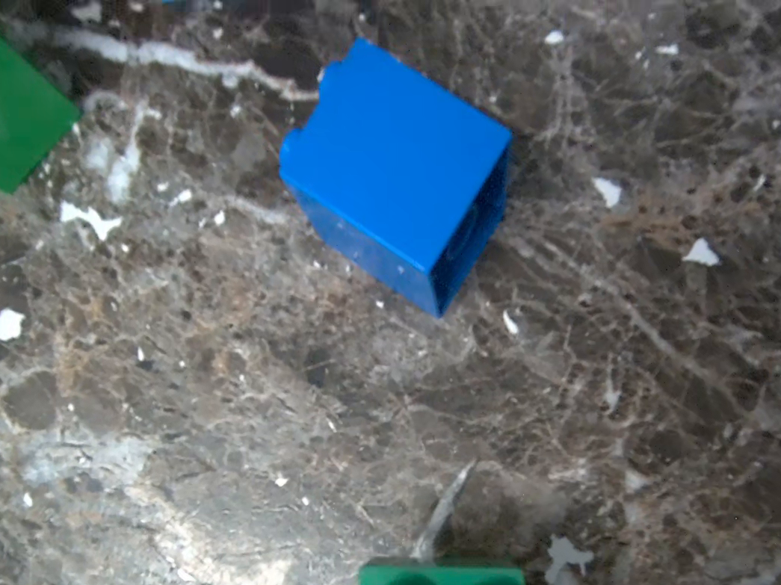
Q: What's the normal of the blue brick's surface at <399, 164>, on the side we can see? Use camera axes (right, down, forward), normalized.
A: [-0.16, -0.30, -0.94]
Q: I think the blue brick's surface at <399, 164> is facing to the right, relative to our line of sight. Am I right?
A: No
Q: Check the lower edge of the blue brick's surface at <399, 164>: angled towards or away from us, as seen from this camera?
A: Towards us
